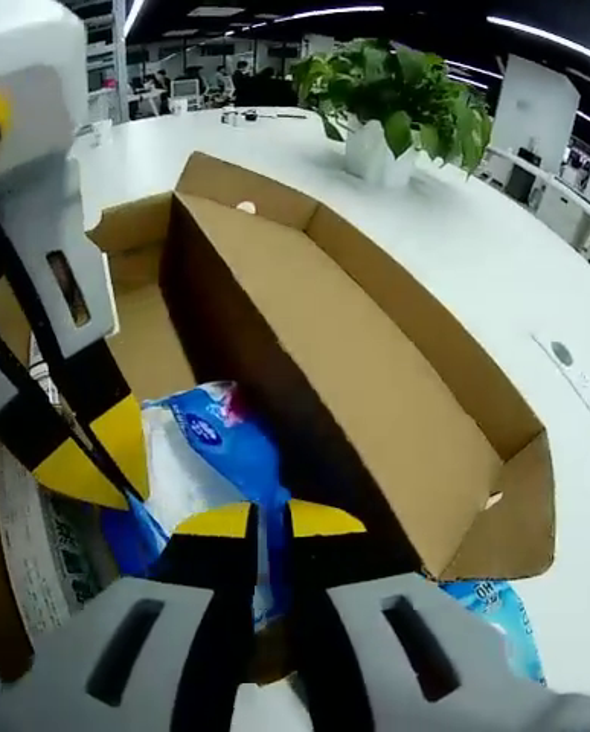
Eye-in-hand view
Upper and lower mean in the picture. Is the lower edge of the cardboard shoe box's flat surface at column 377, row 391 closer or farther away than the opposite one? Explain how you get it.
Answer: Normal (right, down, forward): [0.52, -0.69, -0.51]
Result: Closer.
